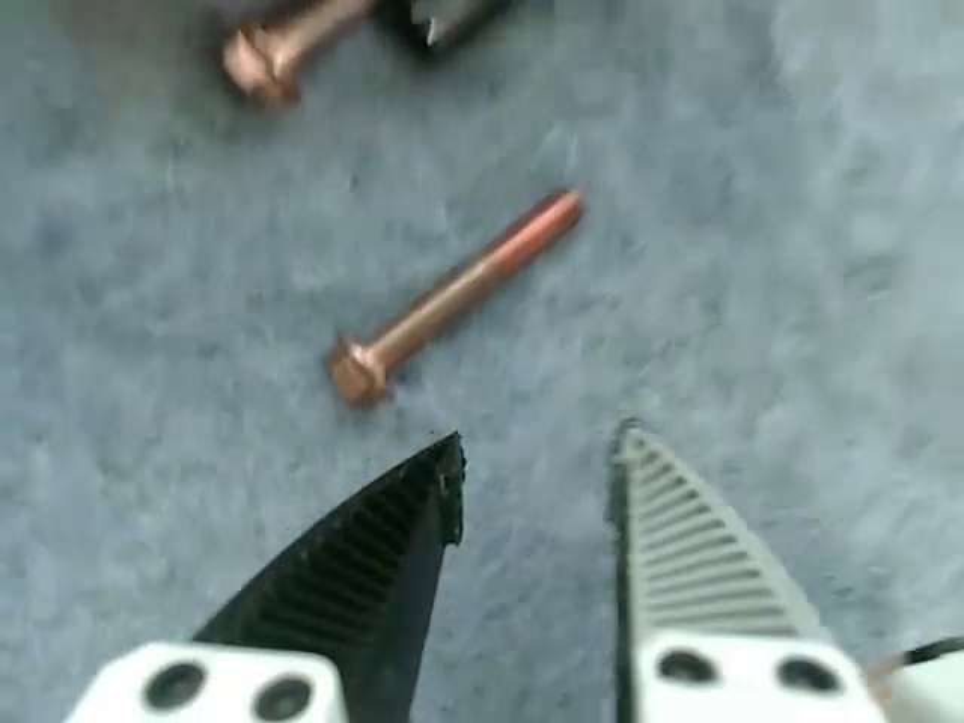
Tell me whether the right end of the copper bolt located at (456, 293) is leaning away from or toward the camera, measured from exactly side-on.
away
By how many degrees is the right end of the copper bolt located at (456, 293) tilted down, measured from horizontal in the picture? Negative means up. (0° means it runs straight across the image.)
-39
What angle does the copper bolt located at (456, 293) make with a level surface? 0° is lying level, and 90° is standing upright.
1 degree
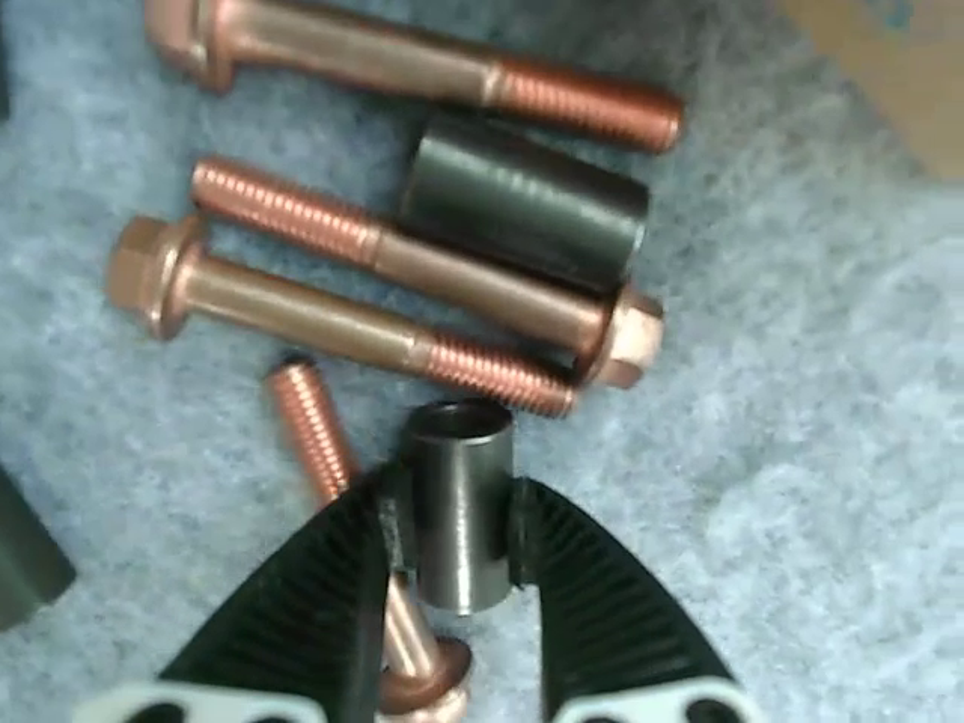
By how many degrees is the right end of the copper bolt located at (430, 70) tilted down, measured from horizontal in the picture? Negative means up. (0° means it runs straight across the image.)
10
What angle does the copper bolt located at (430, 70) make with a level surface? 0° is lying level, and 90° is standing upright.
4 degrees
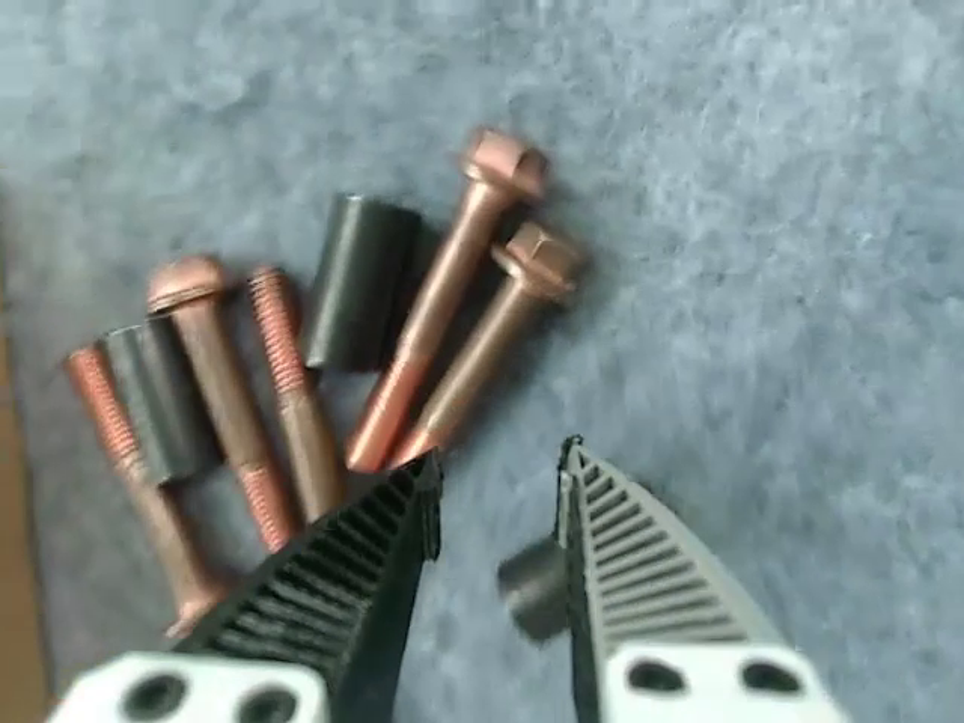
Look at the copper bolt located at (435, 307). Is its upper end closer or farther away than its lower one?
closer
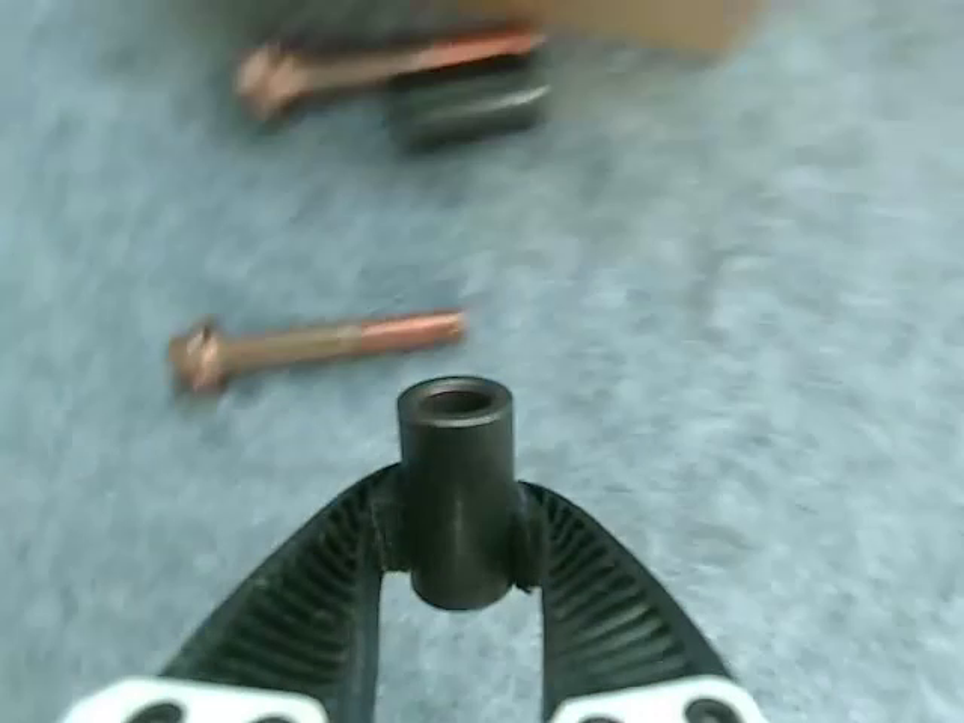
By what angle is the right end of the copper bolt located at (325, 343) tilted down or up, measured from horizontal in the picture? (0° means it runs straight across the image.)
8 degrees up
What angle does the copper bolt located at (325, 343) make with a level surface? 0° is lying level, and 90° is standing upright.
1 degree
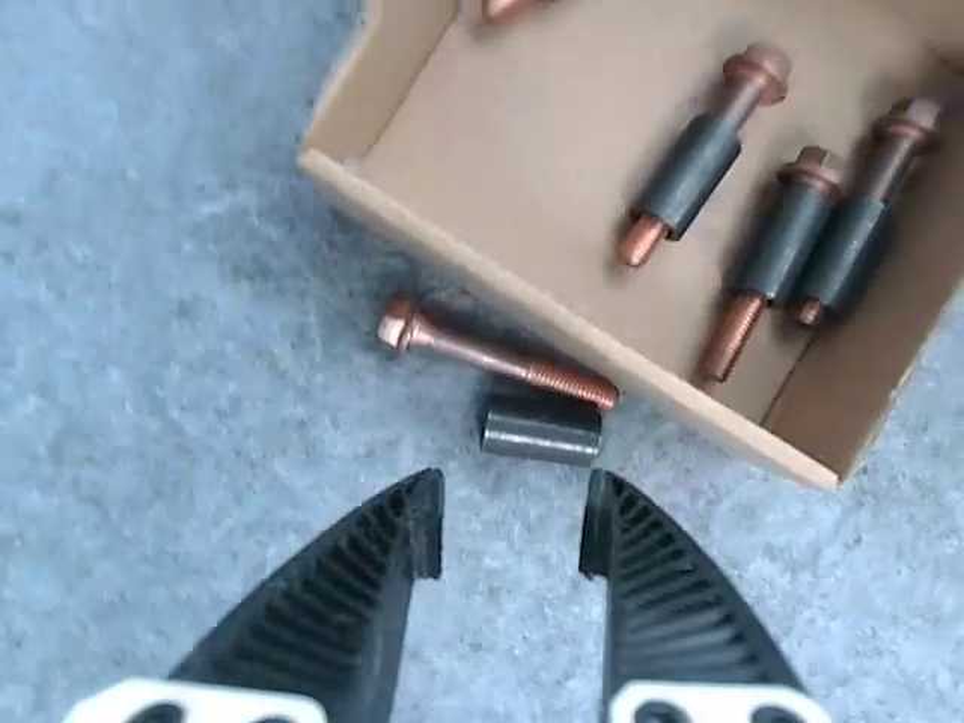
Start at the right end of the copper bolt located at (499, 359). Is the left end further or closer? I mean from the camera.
closer
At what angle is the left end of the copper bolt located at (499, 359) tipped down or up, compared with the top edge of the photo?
19 degrees up
